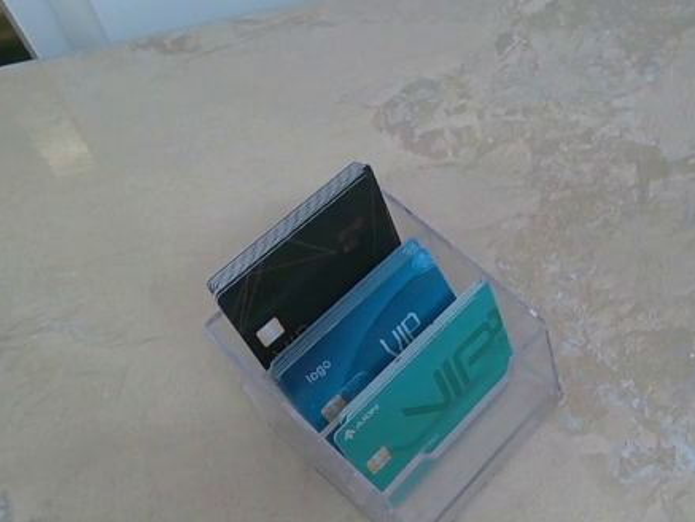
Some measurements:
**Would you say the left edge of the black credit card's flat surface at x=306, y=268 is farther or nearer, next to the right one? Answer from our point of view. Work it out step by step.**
Normal (right, down, forward): x=0.54, y=0.14, z=-0.83
Result: Nearer.

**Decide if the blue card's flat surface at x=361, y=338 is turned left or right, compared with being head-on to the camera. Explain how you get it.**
Normal (right, down, forward): x=0.43, y=-0.07, z=-0.90
Result: Right.

